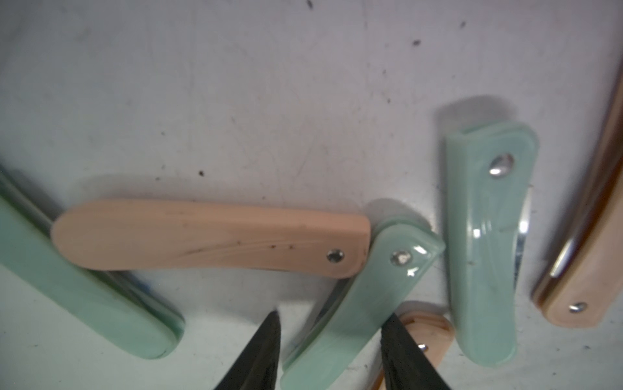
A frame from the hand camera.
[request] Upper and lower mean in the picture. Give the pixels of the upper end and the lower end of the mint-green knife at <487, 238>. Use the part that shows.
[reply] <492, 123> and <481, 365>
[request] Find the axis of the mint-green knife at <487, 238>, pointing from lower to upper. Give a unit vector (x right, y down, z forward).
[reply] x=-0.27, y=-0.89, z=-0.37
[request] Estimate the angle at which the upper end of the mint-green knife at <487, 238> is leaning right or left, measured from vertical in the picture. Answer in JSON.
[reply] {"direction": "right", "degrees": 2}
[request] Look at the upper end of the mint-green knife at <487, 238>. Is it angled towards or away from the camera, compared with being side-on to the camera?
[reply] Towards.
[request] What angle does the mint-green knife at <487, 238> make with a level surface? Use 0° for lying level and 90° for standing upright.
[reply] 1°.
